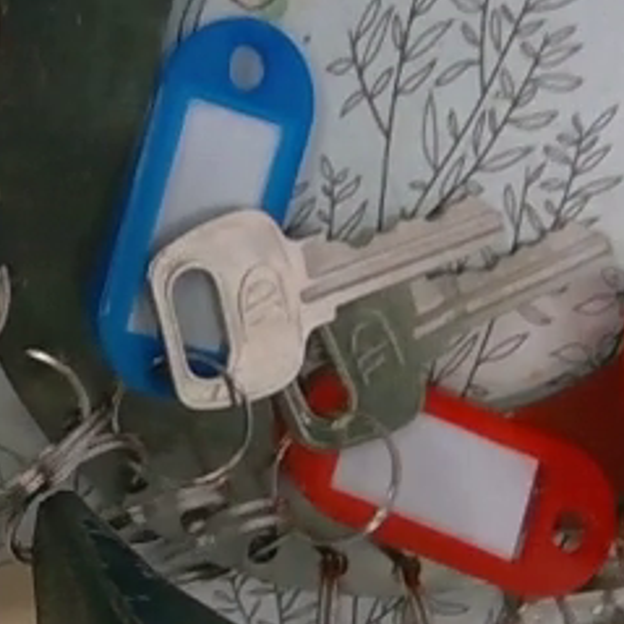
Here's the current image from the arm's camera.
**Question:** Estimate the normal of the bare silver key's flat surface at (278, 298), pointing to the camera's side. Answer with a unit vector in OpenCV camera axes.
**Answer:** (0.56, 0.06, -0.82)

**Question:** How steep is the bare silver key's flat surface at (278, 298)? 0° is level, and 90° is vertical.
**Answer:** 13°

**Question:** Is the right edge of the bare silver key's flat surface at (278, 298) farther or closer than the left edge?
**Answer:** Farther

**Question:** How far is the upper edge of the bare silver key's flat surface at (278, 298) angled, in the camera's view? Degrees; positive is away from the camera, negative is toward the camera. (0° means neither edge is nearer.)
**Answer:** -3

